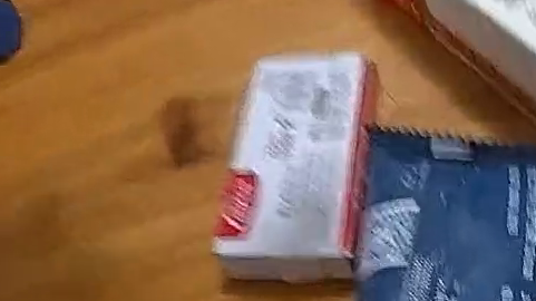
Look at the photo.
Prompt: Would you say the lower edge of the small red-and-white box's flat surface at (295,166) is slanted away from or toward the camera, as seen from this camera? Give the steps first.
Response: Normal (right, down, forward): (-0.31, -0.57, -0.76)
Result: Toward the camera.

